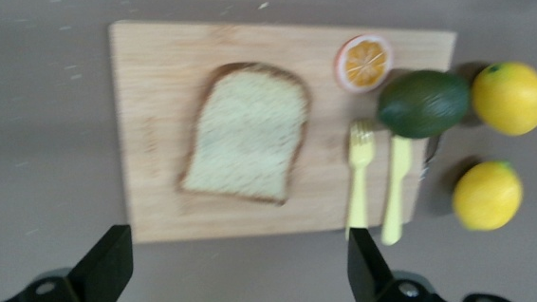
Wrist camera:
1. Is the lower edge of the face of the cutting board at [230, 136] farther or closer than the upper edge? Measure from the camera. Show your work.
Normal (right, down, forward): [0.16, 0.49, -0.86]
Result: farther
